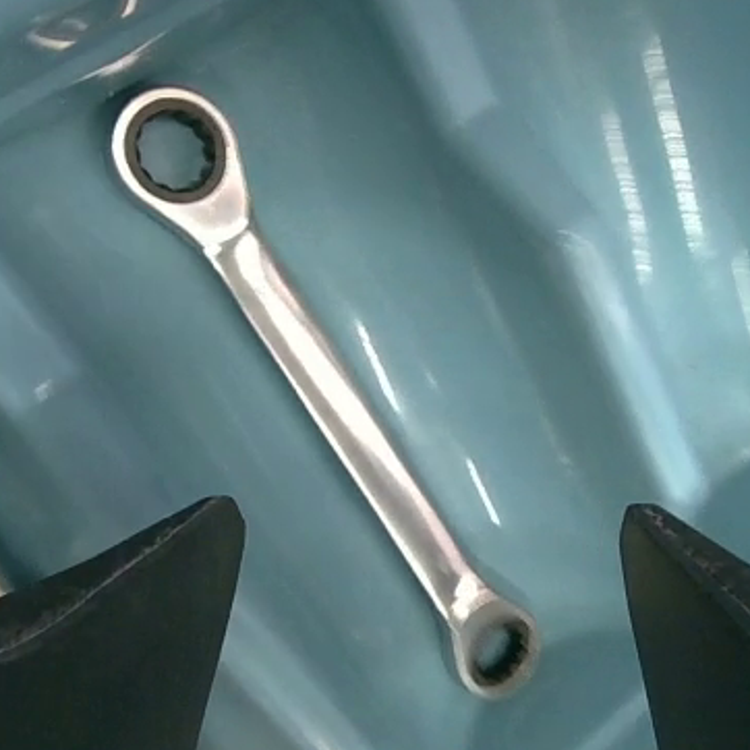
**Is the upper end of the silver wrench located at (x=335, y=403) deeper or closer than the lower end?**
Closer.

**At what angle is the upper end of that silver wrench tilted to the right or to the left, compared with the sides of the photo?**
Left by 34 deg.

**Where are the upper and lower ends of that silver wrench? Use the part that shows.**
(x=132, y=99) and (x=522, y=683)

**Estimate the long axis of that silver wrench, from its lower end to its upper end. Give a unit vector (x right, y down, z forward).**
[-0.48, -0.78, -0.39]

